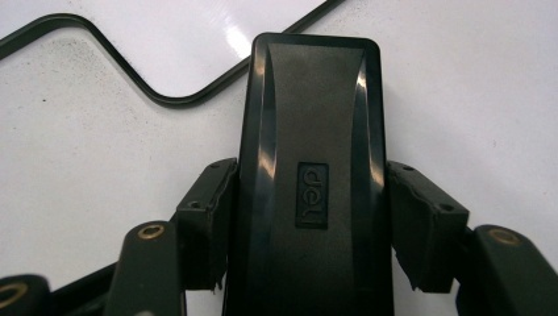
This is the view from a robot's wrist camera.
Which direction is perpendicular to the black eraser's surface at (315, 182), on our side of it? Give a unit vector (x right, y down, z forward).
[-0.01, -0.22, -0.97]
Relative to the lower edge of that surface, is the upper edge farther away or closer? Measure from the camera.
Farther away.
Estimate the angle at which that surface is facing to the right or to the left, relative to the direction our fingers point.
Left by 1°.
